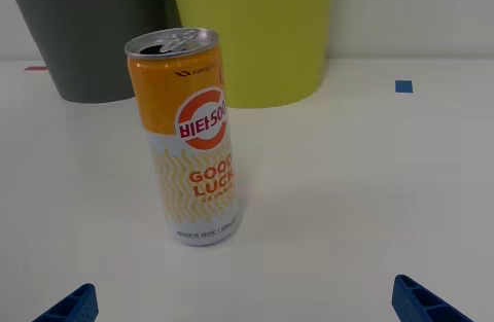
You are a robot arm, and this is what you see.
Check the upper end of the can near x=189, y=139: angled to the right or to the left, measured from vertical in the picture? left
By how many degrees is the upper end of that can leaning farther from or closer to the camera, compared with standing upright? 1° closer
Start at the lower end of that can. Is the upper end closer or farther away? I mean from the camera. closer
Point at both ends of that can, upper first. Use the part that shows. x=169, y=29 and x=207, y=244
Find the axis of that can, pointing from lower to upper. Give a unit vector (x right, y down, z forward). (-0.07, -0.84, -0.53)
